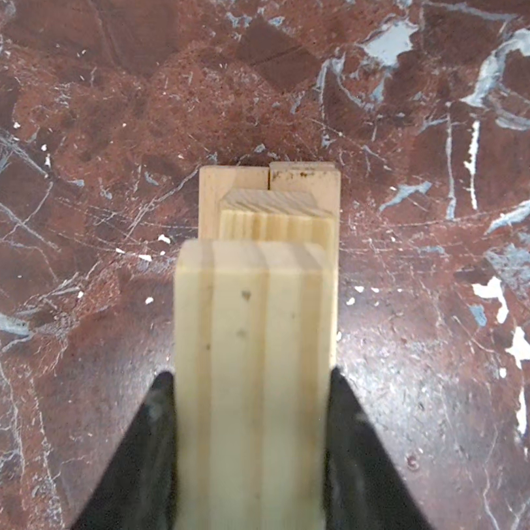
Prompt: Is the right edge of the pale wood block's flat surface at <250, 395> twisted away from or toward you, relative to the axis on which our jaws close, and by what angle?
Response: 2° toward me.

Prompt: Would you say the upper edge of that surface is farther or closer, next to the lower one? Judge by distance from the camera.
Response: Closer.

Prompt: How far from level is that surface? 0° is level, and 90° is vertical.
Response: 5°.

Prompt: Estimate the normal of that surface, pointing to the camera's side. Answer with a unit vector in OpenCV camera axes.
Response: (0.02, 0.30, -0.95)

